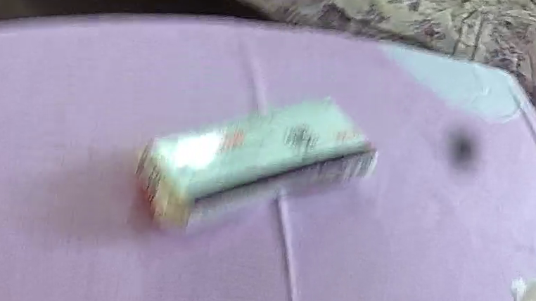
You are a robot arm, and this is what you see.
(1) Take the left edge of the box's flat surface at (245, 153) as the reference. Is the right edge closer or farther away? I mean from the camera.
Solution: farther away
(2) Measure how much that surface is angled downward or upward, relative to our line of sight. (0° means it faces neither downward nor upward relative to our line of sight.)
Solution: up by 45°
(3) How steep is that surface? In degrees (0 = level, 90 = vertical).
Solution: 5°
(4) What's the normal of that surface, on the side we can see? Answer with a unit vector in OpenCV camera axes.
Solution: (0.22, -0.70, -0.68)
